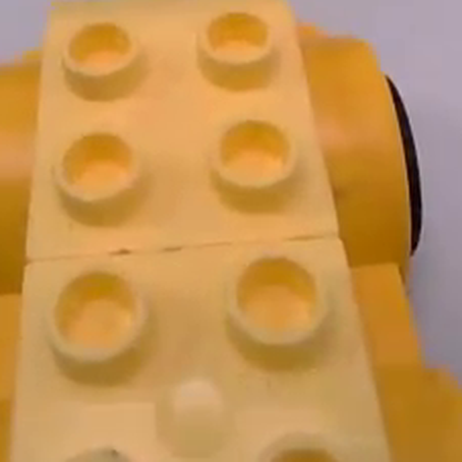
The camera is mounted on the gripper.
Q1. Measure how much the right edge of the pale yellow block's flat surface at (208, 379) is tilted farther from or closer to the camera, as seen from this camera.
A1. Closer to the camera by 3 deg.

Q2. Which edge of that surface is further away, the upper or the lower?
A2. The upper edge.

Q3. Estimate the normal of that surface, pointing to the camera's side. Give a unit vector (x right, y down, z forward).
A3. [-0.03, -0.47, -0.88]

